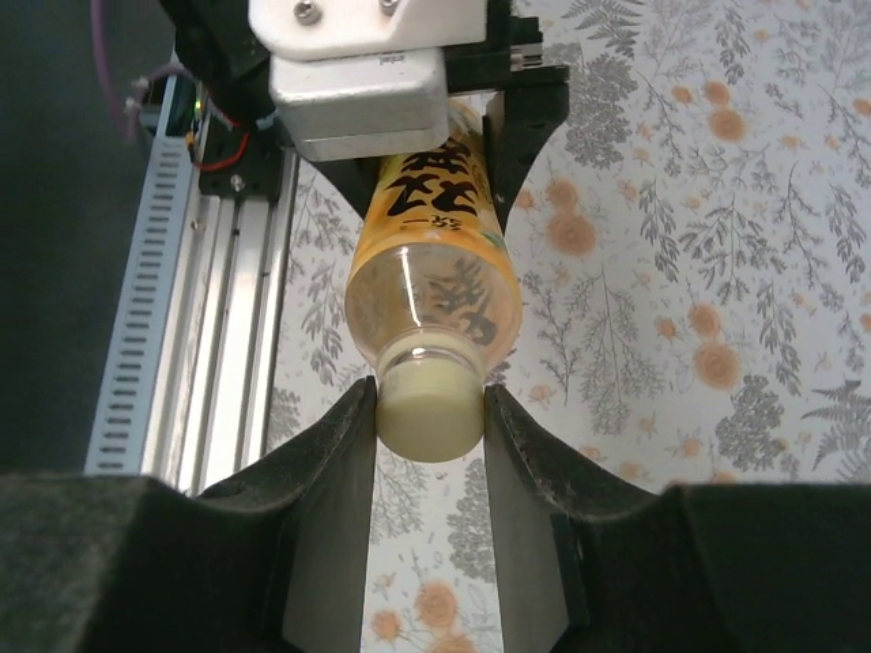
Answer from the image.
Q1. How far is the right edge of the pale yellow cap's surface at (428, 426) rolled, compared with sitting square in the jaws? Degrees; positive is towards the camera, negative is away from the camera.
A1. -3

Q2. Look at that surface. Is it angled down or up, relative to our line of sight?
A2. down

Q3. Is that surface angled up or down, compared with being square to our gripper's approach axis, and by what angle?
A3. up by 21°

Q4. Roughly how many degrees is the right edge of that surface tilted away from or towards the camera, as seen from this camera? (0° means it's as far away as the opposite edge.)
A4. away by 2°

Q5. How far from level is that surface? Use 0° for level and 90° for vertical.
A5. 46°

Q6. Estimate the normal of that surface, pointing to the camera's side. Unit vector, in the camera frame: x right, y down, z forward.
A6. [0.04, 0.48, -0.88]

